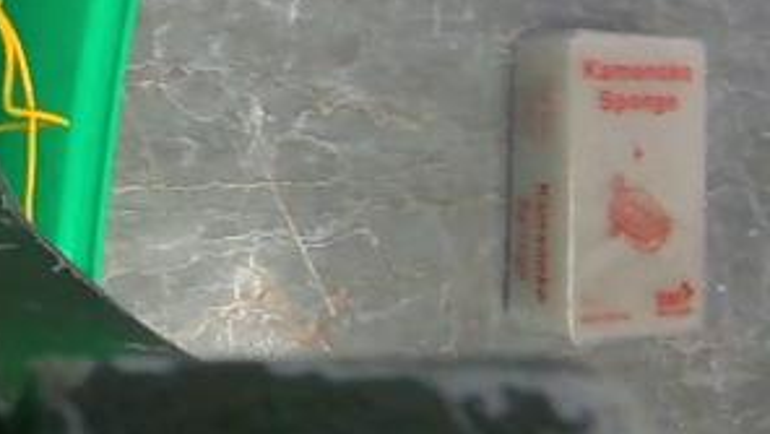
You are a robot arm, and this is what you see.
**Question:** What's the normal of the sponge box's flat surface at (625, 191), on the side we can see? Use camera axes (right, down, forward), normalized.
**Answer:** [0.64, 0.13, -0.76]

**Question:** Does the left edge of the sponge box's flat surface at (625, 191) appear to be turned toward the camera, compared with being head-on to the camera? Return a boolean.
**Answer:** True

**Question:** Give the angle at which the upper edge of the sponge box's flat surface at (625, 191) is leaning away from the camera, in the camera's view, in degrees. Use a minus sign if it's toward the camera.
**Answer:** -8

